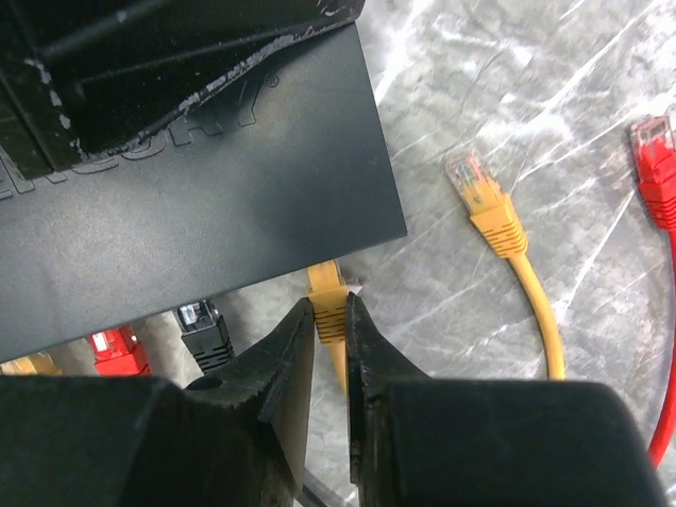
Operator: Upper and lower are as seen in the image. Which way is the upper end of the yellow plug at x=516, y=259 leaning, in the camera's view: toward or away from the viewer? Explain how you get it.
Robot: Ends: upper x=461, y=154; lower x=575, y=374
Axis, lower to upper (right, down, forward): x=-0.55, y=-0.75, z=-0.36
Result: toward
